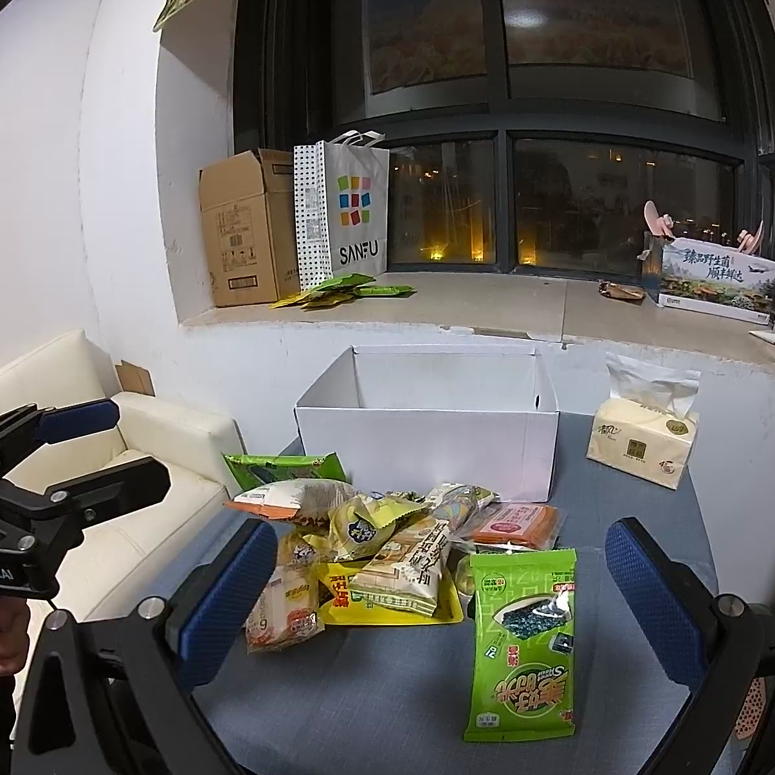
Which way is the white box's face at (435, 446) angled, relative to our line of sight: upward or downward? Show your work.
Normal (right, down, forward): [-0.23, 0.44, -0.87]
Result: Down

